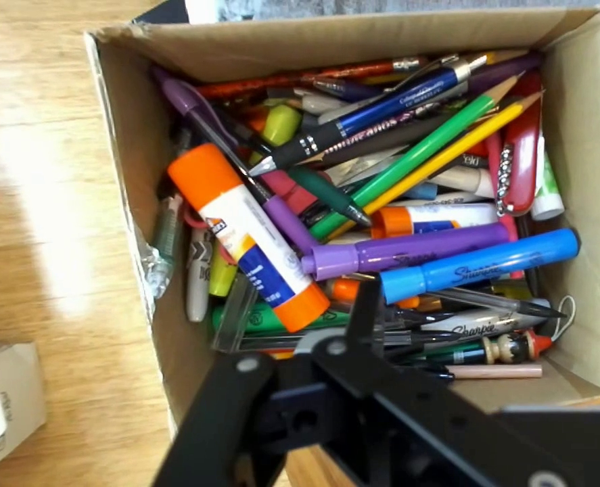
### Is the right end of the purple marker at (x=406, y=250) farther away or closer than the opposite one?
Farther away.

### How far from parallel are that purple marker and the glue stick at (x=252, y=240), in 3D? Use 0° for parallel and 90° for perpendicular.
65 deg.

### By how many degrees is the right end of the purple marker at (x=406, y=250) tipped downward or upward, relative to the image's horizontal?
Up by 10 deg.

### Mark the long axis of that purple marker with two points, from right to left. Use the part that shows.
(x=508, y=233) and (x=302, y=268)

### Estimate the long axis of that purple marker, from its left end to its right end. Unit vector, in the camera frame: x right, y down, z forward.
[0.98, -0.15, 0.15]

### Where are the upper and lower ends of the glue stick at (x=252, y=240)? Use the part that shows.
(x=187, y=152) and (x=311, y=322)

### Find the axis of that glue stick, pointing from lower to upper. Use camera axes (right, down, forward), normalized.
[-0.56, -0.83, -0.06]

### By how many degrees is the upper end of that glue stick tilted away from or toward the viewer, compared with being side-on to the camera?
0 deg.

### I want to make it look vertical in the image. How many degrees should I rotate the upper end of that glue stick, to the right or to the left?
Turn it right by 36 deg.

